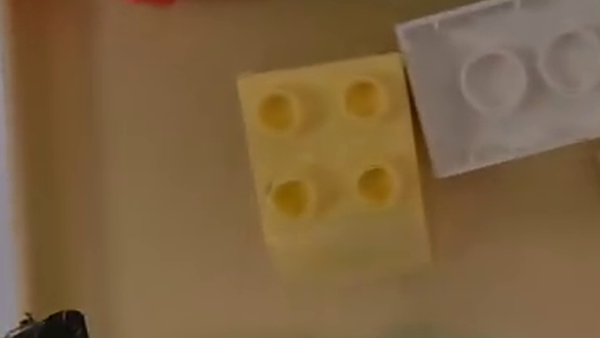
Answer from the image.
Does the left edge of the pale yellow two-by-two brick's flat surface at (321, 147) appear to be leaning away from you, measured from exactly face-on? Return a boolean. true
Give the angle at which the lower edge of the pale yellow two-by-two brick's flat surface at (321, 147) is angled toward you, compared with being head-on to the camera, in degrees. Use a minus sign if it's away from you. -3
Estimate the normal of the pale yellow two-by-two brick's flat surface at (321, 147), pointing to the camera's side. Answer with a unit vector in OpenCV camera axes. [-0.19, 0.08, -0.98]
